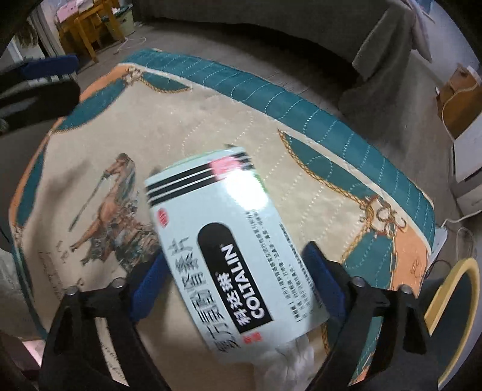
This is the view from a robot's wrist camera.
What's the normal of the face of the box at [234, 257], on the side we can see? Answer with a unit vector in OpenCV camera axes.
[-0.04, -0.36, -0.93]

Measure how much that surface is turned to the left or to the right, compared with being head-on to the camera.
4° left.

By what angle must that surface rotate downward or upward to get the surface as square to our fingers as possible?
Turn it 35° down.

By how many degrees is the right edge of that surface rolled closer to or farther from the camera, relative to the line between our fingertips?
3° closer.

